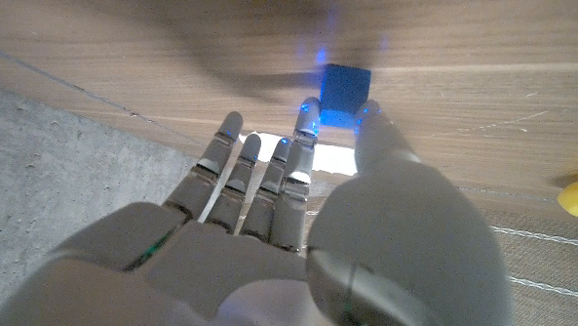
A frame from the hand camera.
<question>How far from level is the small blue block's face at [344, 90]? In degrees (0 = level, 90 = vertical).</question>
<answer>84 deg</answer>
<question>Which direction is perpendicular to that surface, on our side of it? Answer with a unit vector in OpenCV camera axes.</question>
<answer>[-0.03, -0.06, -1.00]</answer>
